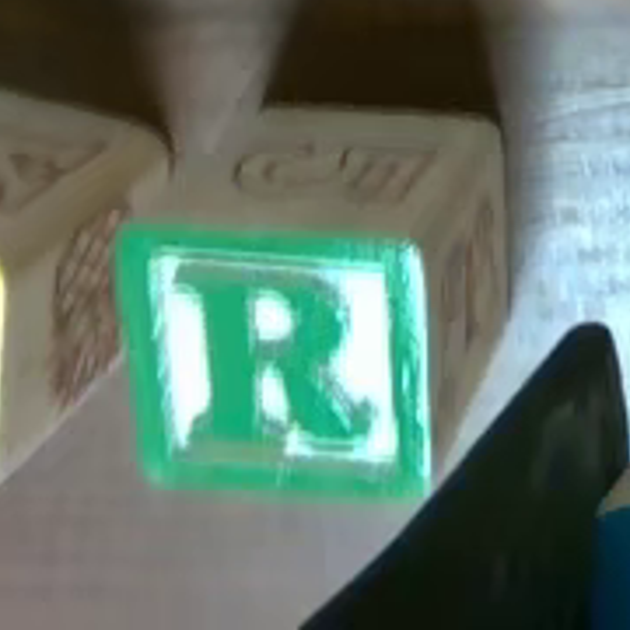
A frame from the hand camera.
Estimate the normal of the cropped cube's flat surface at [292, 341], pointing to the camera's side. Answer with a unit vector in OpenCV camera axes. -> (-0.36, 0.47, -0.81)
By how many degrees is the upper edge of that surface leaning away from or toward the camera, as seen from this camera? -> Toward by 31 deg
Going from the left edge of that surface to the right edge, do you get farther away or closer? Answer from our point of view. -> Closer
